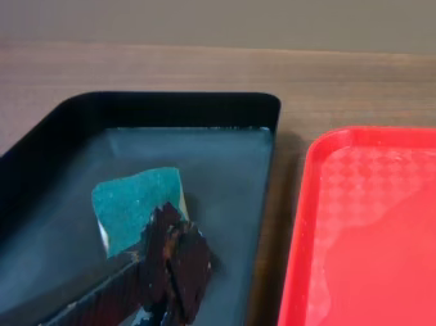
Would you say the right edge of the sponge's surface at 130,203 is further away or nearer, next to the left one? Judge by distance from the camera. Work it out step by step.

Normal (right, down, forward): x=-0.14, y=-0.68, z=-0.72
Result: nearer

